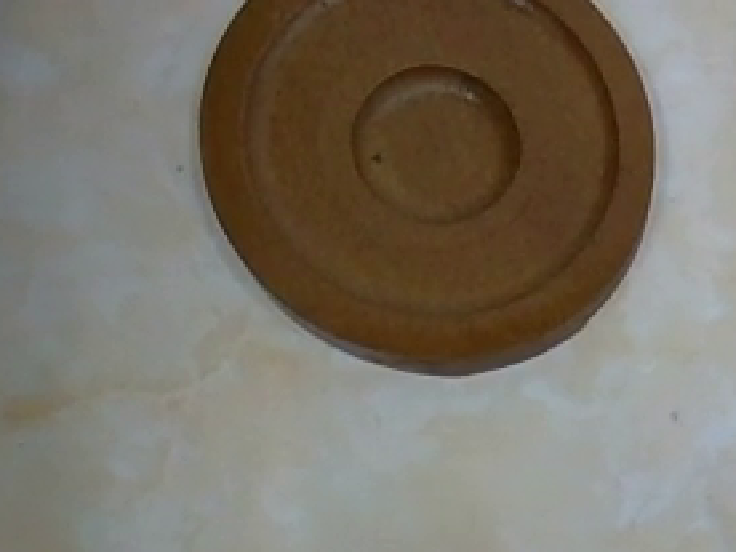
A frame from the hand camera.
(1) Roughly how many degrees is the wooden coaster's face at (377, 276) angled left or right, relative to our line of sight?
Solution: Left by 9°
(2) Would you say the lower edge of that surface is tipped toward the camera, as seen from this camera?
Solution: Yes
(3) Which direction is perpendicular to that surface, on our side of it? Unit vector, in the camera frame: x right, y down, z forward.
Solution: x=-0.15, y=-0.39, z=-0.91
